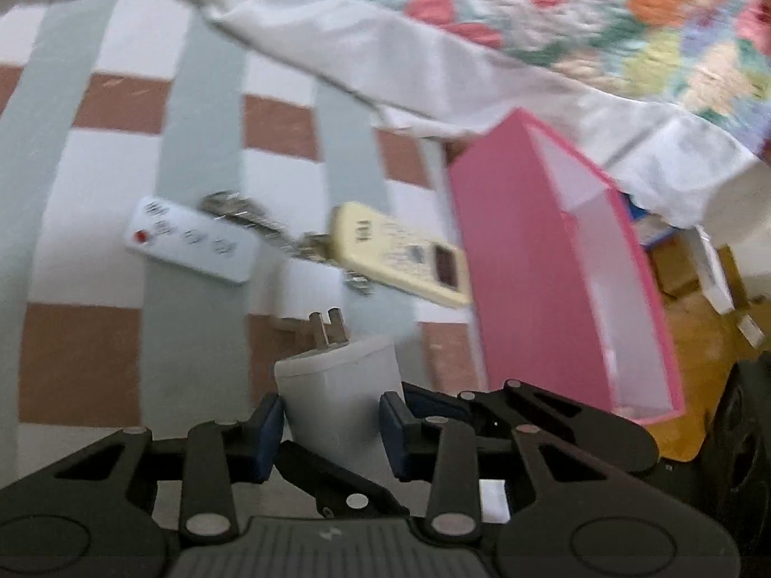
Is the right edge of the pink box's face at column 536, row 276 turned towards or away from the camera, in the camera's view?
Towards the camera

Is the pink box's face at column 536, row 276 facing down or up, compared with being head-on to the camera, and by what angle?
14 degrees up

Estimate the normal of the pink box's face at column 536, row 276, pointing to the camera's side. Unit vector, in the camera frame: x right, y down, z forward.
(-0.83, -0.17, -0.54)

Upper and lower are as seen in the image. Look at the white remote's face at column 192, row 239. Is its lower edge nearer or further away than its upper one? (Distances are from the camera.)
Nearer

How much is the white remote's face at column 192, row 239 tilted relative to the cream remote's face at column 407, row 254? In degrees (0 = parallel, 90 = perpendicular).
5 degrees

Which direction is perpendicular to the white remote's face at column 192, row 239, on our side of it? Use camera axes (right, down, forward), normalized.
(0.52, -0.35, -0.78)

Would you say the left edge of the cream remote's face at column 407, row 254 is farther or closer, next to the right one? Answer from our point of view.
Closer

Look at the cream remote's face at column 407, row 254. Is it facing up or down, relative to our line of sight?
Up

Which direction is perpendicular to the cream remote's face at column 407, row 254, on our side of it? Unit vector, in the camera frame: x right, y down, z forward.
(0.58, -0.38, -0.72)

